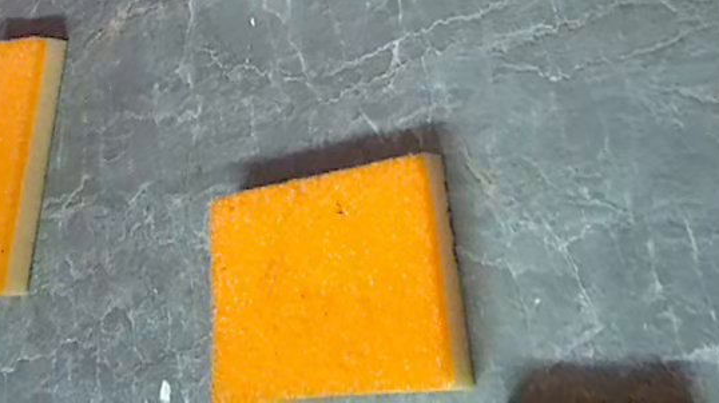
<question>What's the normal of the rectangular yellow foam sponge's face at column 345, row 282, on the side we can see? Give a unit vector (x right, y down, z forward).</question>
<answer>x=-0.59, y=0.00, z=-0.80</answer>
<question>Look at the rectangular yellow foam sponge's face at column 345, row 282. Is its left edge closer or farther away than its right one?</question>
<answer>farther away</answer>
